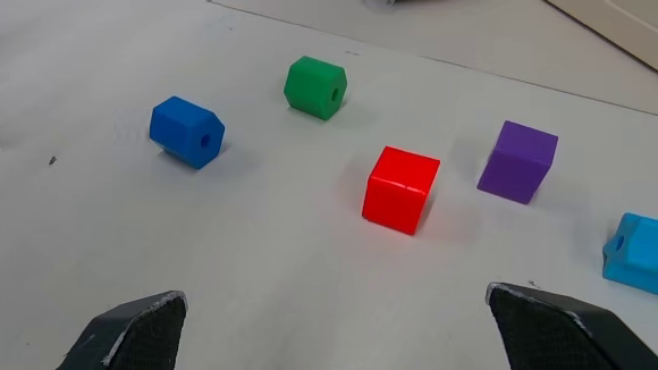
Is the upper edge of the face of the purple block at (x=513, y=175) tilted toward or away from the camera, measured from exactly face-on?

toward

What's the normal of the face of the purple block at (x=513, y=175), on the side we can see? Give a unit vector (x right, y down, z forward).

x=-0.39, y=0.58, z=-0.72

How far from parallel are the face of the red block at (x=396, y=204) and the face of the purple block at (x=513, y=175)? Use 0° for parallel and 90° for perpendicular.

2 deg

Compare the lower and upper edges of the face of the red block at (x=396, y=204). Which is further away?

lower

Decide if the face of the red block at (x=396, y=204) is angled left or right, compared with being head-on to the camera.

left

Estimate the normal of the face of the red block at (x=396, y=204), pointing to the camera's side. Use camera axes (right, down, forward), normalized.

x=-0.38, y=0.56, z=-0.74

